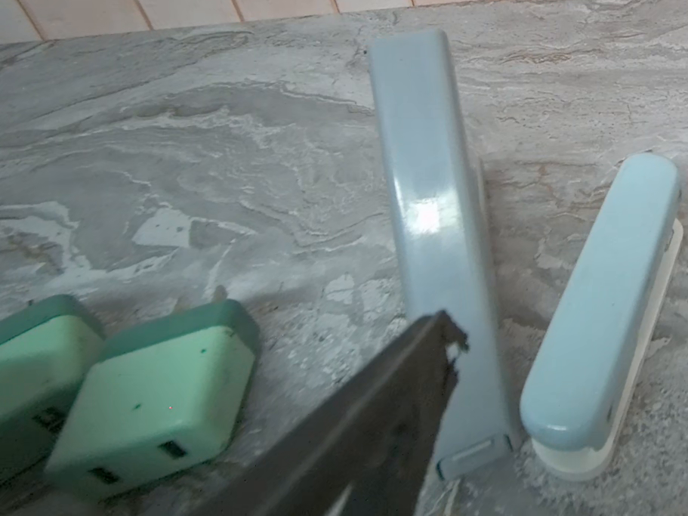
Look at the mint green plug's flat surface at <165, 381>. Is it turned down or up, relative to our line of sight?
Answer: Up.
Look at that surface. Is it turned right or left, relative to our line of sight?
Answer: Left.
